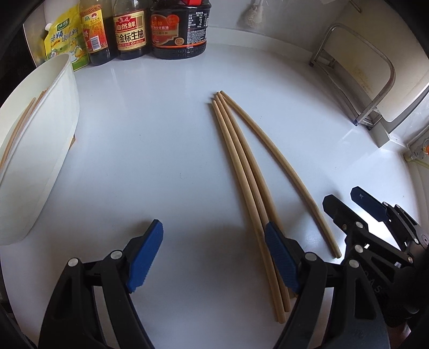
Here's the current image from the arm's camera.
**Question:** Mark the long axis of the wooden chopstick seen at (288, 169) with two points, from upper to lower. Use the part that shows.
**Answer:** (221, 90) and (339, 258)

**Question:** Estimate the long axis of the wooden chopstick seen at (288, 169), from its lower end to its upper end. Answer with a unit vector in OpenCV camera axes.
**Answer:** (-0.53, -0.80, 0.28)

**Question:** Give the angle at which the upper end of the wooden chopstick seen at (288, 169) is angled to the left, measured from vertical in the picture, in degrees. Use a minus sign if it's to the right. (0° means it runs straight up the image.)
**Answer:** 35

